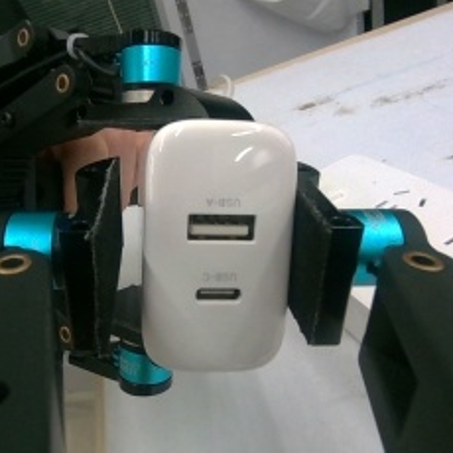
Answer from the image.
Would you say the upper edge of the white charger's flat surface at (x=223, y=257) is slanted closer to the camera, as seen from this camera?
yes
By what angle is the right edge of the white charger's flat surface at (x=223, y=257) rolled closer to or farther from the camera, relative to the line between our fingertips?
4 degrees farther
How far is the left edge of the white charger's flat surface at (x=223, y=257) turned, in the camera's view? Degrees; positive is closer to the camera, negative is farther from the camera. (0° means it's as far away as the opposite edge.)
13
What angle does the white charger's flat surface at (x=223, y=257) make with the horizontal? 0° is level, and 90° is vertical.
68 degrees
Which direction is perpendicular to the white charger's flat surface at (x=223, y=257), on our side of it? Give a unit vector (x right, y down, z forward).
(0.22, 0.15, -0.96)
